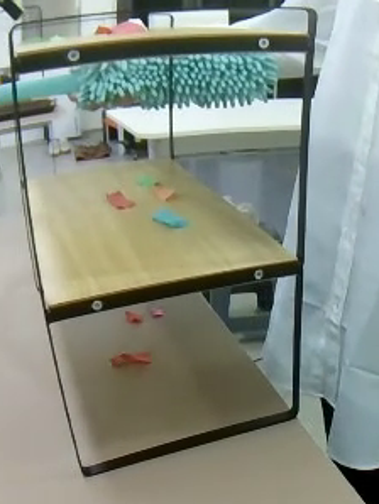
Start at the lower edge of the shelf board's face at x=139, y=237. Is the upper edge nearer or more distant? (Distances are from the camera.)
more distant
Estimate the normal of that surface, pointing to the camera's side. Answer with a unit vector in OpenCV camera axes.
(-0.05, -0.92, -0.38)
